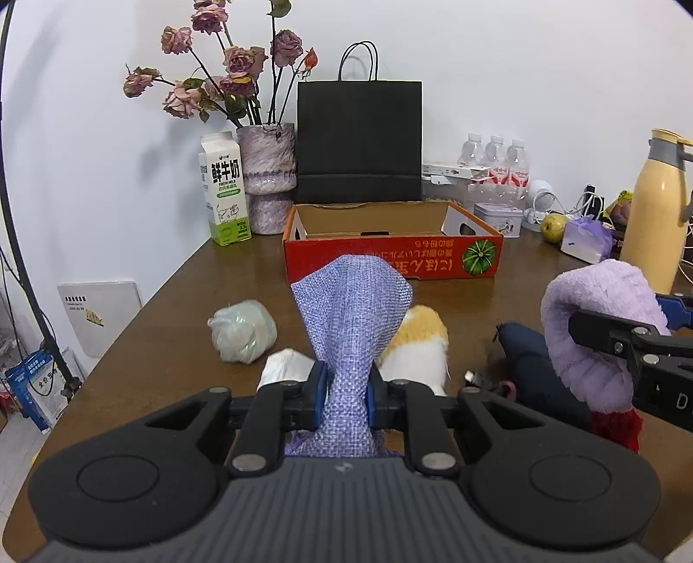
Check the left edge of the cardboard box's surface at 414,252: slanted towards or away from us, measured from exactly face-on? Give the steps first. Normal (right, down, forward): [0.09, 0.47, -0.88]
Result: Towards
